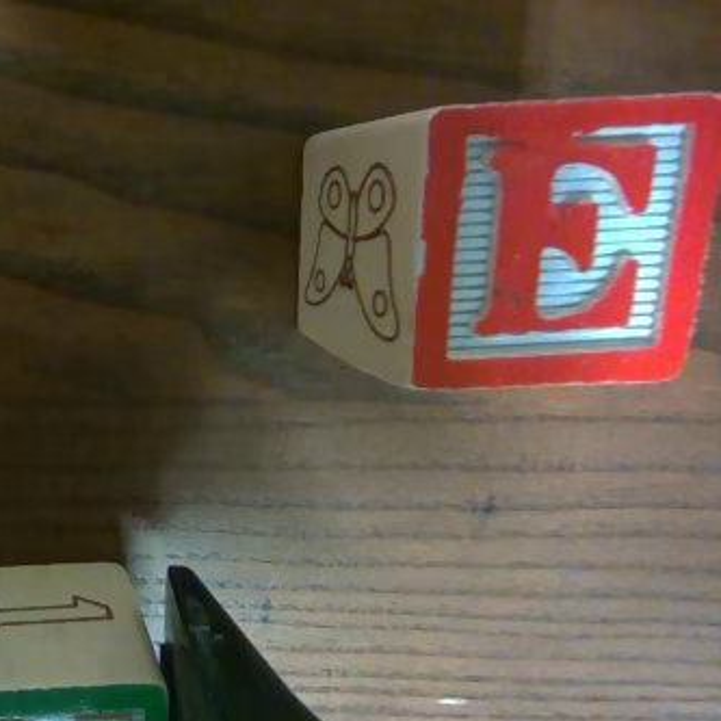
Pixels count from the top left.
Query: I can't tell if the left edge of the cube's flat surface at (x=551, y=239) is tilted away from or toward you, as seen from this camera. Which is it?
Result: toward
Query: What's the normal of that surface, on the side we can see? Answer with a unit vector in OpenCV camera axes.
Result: (0.43, 0.20, -0.88)
